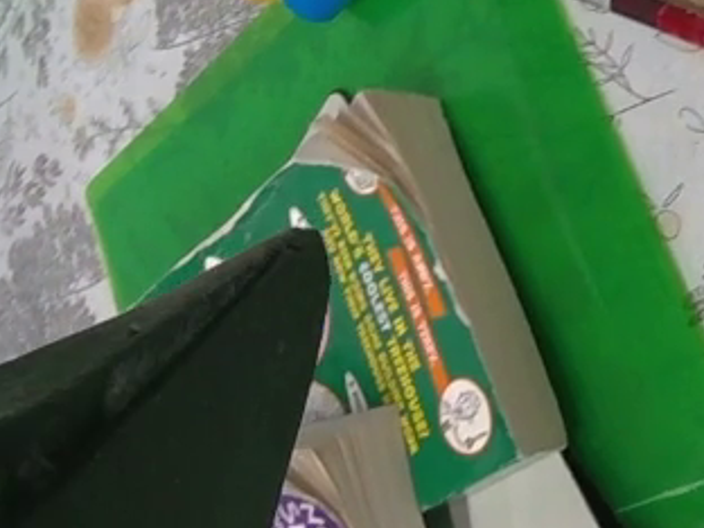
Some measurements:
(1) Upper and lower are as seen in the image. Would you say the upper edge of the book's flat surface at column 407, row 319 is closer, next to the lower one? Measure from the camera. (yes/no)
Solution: Yes.
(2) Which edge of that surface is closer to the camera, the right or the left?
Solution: The right edge.
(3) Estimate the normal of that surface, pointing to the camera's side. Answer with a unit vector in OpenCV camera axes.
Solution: (-0.77, 0.09, -0.63)
